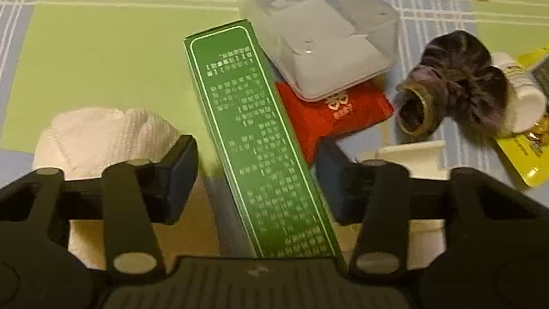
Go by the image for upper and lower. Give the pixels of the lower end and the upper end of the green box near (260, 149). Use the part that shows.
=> (310, 270) and (211, 27)
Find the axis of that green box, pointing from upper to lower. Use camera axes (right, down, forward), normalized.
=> [0.38, 0.91, -0.16]
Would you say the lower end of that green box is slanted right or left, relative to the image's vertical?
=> right
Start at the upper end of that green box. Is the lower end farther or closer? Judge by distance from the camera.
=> closer
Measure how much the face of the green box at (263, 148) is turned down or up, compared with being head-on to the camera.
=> up by 12 degrees
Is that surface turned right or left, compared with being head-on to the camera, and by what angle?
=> right by 2 degrees
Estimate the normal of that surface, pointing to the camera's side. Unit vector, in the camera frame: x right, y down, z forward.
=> [0.06, -0.20, -0.98]
